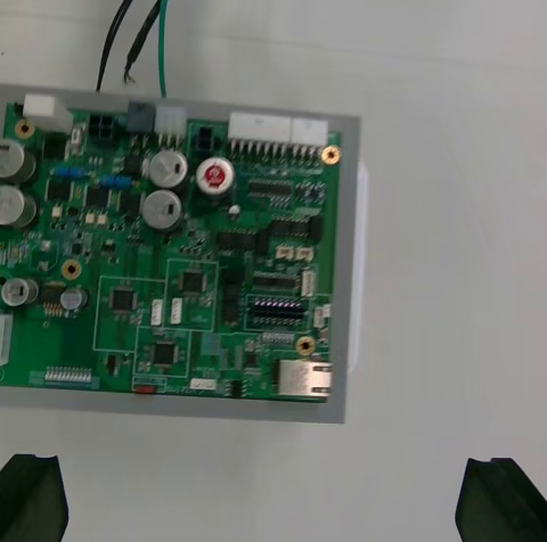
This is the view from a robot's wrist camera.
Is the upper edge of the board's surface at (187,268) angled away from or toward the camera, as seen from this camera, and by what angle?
1 degree away from the camera
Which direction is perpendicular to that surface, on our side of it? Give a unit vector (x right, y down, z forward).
[0.07, -0.01, -1.00]
